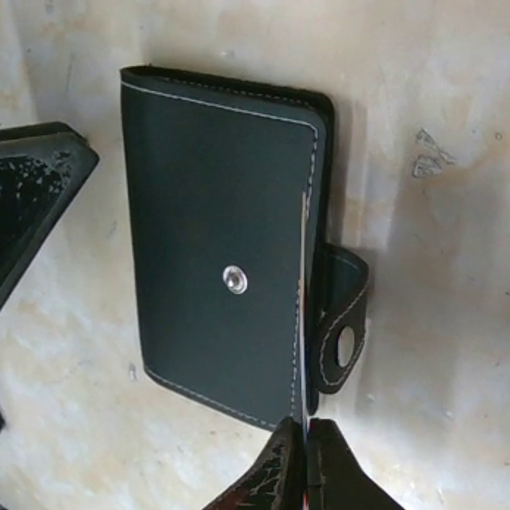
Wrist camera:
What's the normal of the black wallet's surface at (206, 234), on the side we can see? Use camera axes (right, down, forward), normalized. (-0.60, 0.24, -0.76)
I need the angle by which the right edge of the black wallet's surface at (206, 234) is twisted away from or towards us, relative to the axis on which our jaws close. towards by 32 deg
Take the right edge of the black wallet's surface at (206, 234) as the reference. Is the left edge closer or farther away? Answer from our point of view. farther away
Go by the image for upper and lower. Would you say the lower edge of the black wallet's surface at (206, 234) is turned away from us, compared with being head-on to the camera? yes
